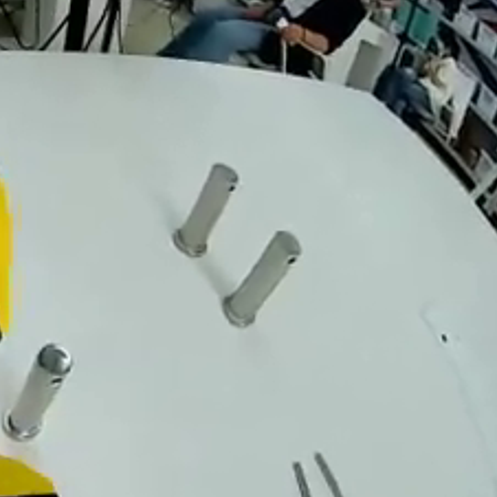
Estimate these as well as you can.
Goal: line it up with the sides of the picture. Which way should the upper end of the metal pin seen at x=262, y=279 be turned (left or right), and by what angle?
turn it 37 degrees left
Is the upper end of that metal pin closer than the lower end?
yes
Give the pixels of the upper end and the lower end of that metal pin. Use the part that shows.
x=293, y=236 and x=229, y=321
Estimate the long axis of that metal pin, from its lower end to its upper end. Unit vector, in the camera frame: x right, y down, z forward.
x=0.51, y=-0.67, z=-0.54
